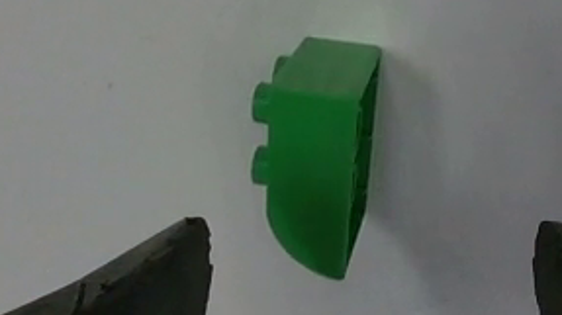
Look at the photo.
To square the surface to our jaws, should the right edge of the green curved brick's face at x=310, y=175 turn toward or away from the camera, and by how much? Turn it away from the camera by 6 deg.
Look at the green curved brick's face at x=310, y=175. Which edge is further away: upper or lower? The lower edge.
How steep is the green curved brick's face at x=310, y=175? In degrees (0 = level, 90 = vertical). 2 deg.
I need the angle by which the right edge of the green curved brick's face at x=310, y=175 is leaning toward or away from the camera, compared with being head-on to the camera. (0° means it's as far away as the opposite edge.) Toward the camera by 14 deg.
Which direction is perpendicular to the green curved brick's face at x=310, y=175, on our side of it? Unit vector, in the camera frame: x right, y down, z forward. x=-0.25, y=0.44, z=-0.86
